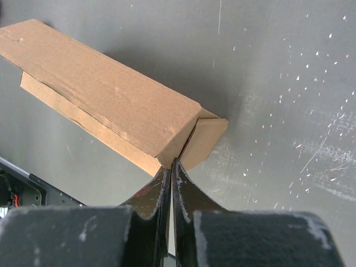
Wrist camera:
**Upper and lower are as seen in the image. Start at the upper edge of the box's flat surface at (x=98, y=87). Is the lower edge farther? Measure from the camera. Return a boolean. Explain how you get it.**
Normal (right, down, forward): x=0.12, y=-0.64, z=-0.76
Result: false

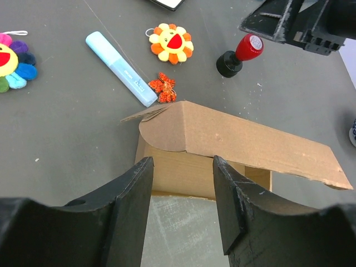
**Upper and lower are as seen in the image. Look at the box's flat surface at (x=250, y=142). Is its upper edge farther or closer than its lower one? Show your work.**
Normal (right, down, forward): x=0.42, y=-0.54, z=-0.73
Result: farther

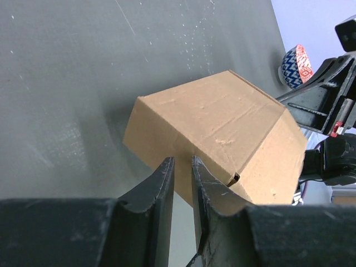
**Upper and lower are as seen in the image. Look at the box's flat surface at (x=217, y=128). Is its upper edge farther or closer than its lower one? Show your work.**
Normal (right, down, forward): x=0.38, y=-0.69, z=-0.62
Result: farther

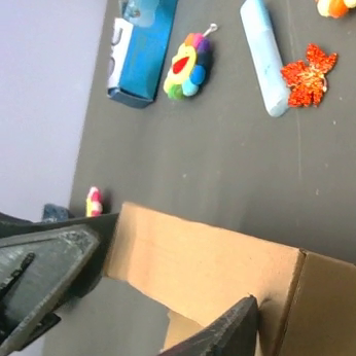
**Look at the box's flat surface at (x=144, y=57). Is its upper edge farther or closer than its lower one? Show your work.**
Normal (right, down, forward): x=0.29, y=-0.11, z=-0.95
Result: farther

